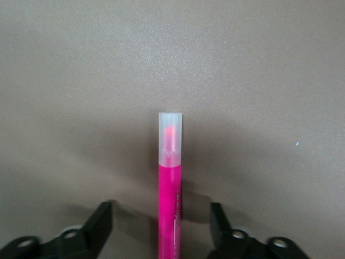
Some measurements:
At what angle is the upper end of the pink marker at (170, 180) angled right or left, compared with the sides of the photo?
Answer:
1 degree right
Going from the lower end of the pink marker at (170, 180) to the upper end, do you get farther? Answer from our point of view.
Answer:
No
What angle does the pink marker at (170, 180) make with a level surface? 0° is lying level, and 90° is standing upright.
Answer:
3 degrees
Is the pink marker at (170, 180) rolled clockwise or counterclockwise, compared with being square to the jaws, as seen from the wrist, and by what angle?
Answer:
2 degrees clockwise
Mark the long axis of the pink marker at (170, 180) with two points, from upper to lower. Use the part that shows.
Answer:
(170, 112) and (169, 258)
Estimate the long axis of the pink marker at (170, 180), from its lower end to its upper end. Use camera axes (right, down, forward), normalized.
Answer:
(0.01, -1.00, -0.08)
